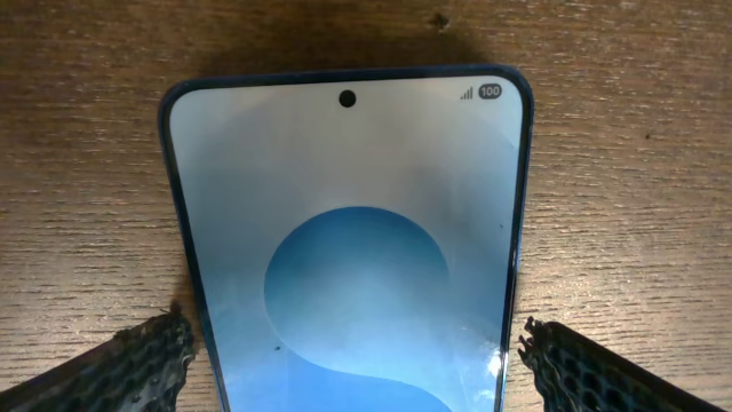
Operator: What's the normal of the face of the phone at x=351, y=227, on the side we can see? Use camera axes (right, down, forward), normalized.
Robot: [0.04, 0.33, -0.94]
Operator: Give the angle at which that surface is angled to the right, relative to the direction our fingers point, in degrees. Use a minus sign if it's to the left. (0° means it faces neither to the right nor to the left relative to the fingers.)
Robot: 3
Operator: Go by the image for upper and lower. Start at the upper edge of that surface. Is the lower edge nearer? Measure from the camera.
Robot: No
